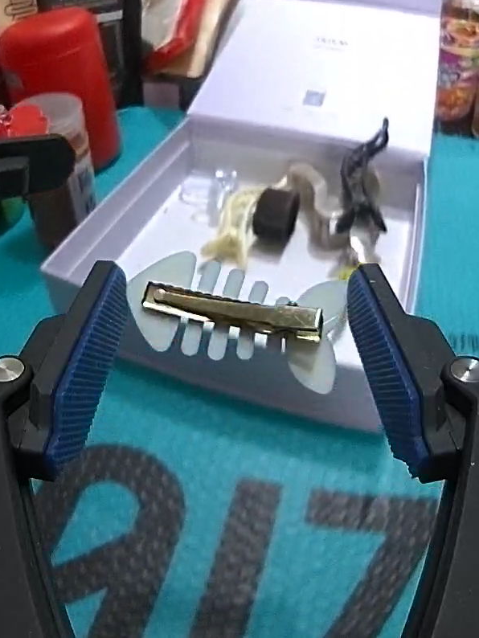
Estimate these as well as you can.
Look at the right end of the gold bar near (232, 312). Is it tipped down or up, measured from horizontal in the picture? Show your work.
Ends: right (322, 327); left (143, 294)
Result: Down
